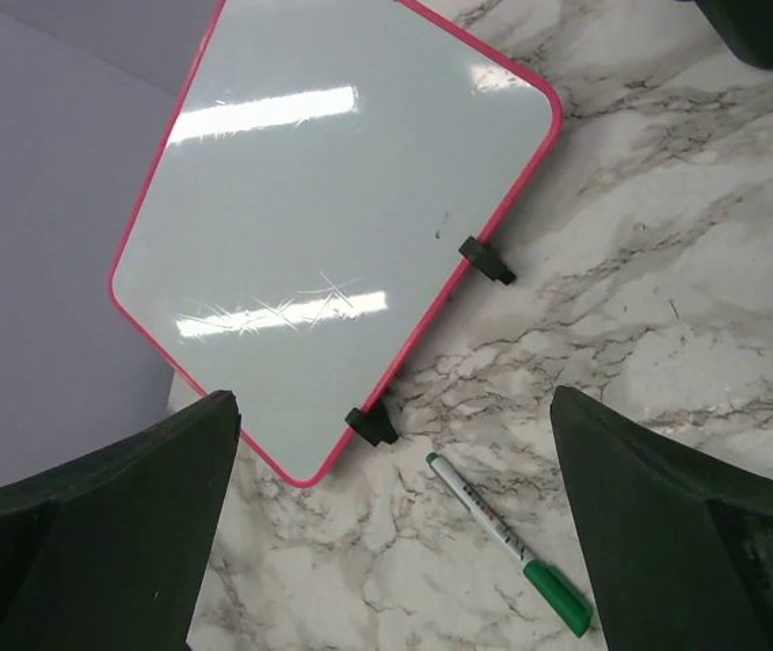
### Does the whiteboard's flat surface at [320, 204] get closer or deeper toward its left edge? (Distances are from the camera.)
deeper

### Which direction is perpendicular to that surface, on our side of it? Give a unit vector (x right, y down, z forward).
[-0.45, 0.13, -0.88]

